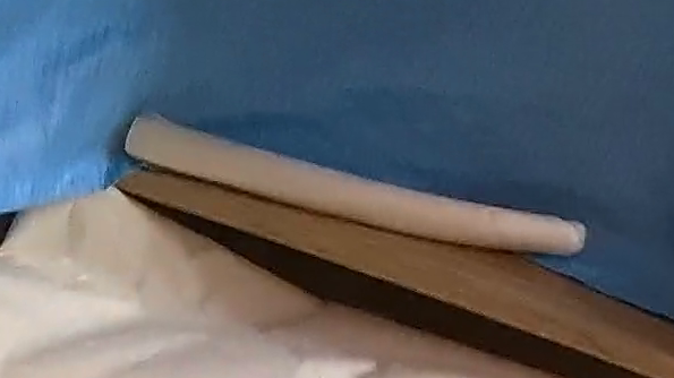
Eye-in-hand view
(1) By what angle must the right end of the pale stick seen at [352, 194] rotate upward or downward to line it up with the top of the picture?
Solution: turn it 14 deg upward
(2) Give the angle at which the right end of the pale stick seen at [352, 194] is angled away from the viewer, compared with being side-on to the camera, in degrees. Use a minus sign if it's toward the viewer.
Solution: 2
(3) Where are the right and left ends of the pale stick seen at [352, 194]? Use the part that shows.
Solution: [580, 257] and [124, 144]
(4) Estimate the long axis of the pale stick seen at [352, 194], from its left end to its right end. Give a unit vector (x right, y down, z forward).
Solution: [0.97, 0.26, 0.01]
